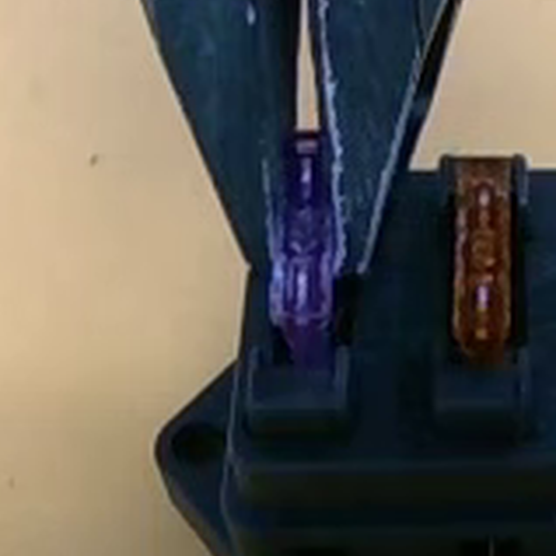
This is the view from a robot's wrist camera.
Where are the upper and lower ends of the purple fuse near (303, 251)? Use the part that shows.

(304, 133) and (302, 364)

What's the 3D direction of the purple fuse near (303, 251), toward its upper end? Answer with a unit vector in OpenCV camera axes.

[0.03, -0.95, 0.31]

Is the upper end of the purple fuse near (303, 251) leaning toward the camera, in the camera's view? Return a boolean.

false

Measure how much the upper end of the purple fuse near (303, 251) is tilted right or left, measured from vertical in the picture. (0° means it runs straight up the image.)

0°

